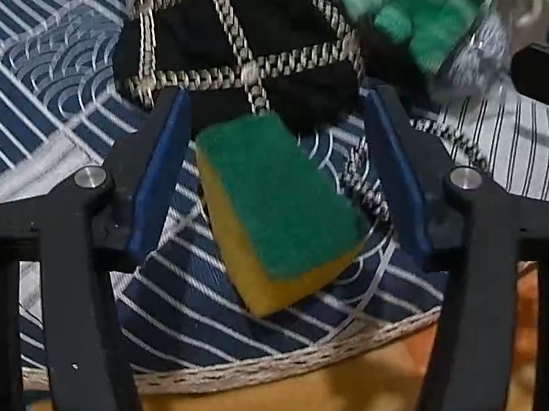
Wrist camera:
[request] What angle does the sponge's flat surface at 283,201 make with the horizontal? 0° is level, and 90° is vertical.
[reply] 6°
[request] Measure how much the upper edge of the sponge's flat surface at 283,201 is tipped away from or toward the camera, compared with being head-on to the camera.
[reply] away from the camera by 34°
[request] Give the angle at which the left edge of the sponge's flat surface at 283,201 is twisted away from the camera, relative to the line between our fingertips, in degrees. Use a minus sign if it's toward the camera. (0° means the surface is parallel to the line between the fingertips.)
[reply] -4
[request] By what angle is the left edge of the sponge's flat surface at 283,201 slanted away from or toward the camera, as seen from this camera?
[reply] toward the camera by 6°
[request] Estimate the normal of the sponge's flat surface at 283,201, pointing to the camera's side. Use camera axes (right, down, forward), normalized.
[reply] x=0.07, y=-0.56, z=-0.83
